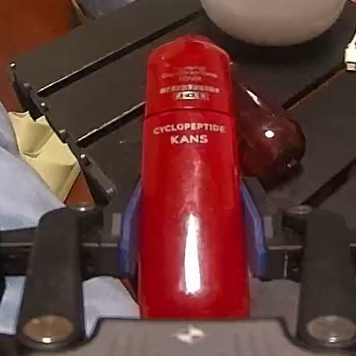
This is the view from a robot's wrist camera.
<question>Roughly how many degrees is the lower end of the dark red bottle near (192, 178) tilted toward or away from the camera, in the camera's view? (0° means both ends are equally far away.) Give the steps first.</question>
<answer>Ends: lower (191, 319); upper (192, 36)
Axis, upper to lower (right, down, forward): (-0.02, 0.90, -0.44)
Result: 29 degrees toward</answer>
